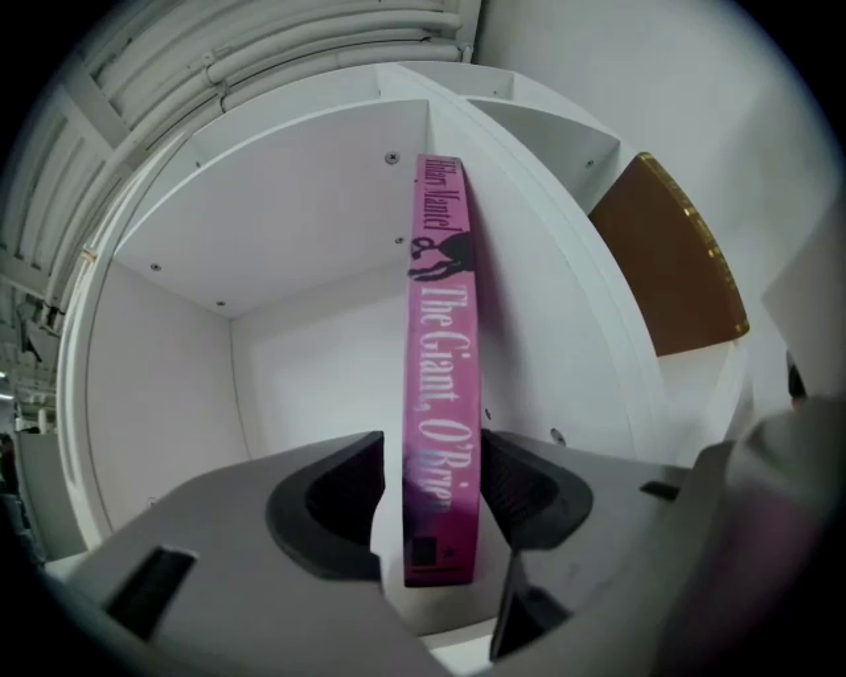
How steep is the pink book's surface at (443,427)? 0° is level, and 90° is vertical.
87°
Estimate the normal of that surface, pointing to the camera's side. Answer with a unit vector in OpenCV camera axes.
(-0.03, -0.30, -0.95)
